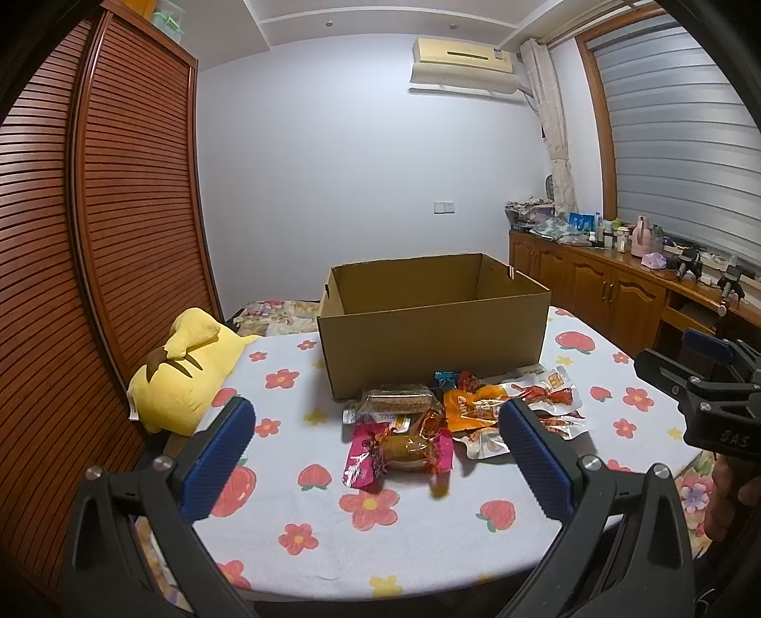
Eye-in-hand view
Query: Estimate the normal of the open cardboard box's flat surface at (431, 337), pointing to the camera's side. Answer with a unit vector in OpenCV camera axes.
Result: (0.10, 0.42, -0.90)
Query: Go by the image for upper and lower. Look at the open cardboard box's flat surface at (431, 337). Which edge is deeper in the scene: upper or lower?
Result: the lower edge
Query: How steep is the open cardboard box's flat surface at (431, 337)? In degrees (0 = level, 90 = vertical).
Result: 88°
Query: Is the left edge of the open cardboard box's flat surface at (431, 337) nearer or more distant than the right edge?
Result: nearer
